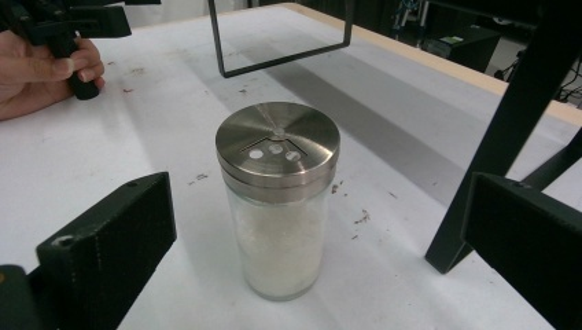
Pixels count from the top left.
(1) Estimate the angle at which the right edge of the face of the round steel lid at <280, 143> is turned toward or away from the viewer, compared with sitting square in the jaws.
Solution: 0 deg
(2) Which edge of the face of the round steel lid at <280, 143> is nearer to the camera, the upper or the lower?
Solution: The lower edge
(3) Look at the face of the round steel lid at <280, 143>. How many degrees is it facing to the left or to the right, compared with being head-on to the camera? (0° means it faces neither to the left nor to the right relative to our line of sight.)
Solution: 2 deg to the left
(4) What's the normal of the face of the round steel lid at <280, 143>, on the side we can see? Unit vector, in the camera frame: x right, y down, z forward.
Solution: (0.00, -0.73, -0.68)
